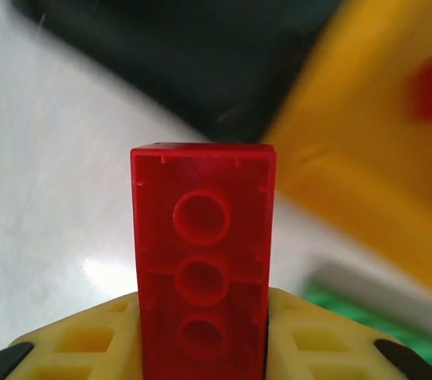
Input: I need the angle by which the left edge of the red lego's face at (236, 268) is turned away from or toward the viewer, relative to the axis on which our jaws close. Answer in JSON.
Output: {"direction": "away", "degrees": 8}
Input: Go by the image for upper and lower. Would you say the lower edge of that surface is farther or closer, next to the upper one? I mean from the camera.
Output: farther
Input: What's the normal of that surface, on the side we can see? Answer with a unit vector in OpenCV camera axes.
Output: (-0.10, 0.15, -0.98)
